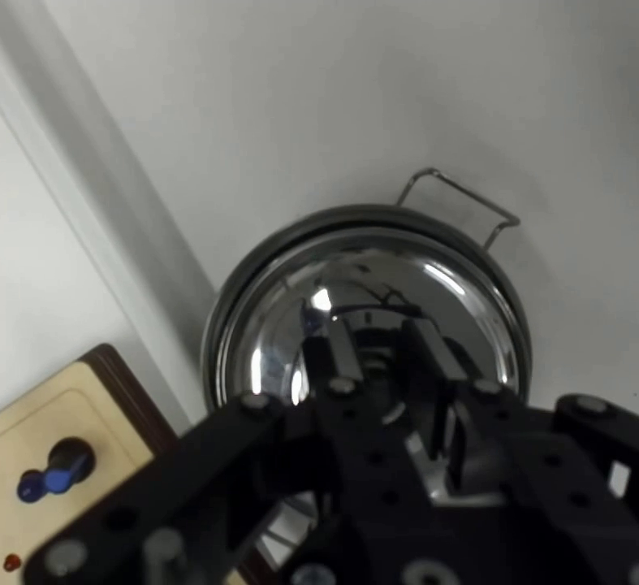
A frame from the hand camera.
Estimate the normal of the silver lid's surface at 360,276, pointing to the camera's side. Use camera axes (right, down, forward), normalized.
x=0.04, y=0.13, z=-0.99

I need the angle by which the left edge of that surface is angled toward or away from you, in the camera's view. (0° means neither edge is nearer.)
6 deg toward

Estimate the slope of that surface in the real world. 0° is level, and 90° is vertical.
3 deg

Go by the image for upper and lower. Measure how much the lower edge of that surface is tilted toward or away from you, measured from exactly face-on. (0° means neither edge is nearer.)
6 deg away

